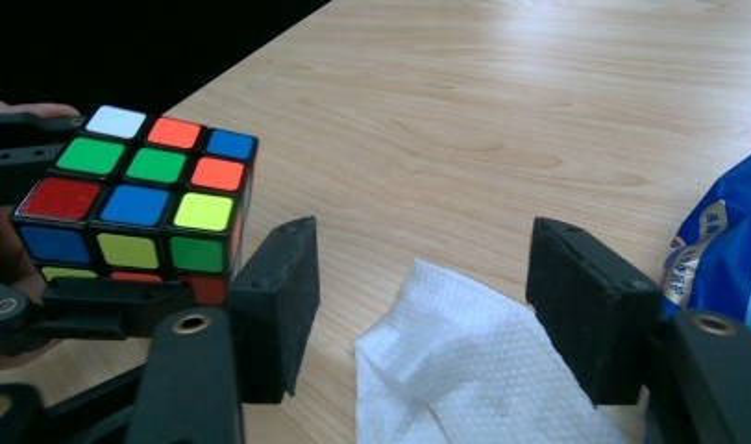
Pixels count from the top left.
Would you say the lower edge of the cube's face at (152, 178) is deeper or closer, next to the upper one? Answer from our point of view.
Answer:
Closer
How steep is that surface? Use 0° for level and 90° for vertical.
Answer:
27 deg
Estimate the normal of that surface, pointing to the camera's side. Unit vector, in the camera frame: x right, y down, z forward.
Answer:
[0.22, -0.65, -0.73]
